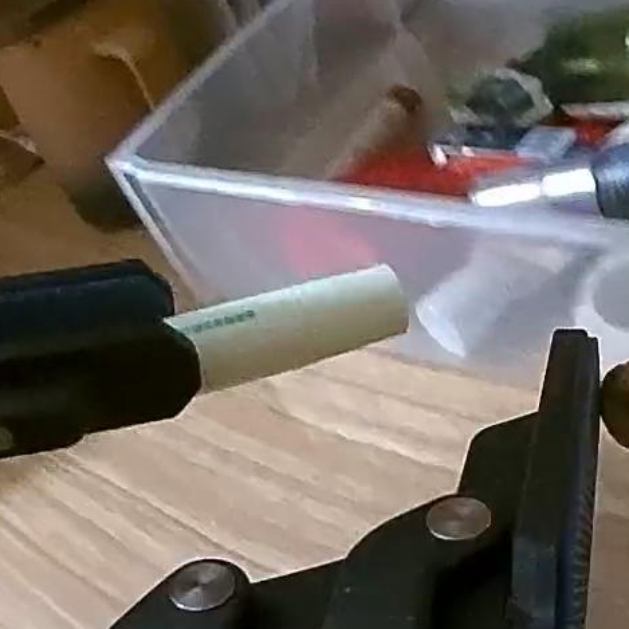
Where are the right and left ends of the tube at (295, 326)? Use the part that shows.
(409, 289) and (181, 360)
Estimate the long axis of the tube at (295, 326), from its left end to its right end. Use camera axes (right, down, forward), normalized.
[0.89, -0.28, 0.37]
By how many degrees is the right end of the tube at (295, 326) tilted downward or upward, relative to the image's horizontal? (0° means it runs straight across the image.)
17 degrees upward.
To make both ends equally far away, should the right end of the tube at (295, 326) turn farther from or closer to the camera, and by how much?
Turn it 20 degrees closer to the camera.
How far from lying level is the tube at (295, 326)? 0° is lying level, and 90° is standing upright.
25 degrees.
